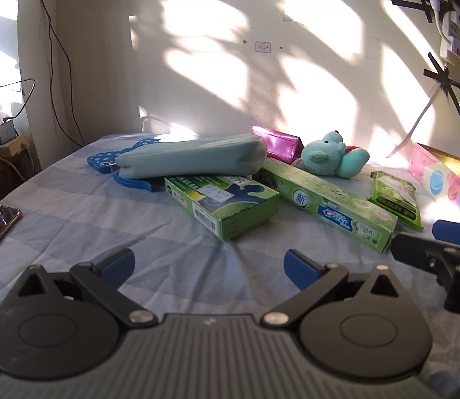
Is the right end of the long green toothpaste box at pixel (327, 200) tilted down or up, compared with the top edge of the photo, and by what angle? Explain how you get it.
Ends: right (392, 238); left (258, 166)
Result: Down by 28 degrees
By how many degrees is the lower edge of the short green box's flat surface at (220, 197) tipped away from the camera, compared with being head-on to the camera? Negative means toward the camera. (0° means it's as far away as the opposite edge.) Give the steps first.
Normal (right, down, forward): (-0.04, -0.84, -0.54)
Result: -58
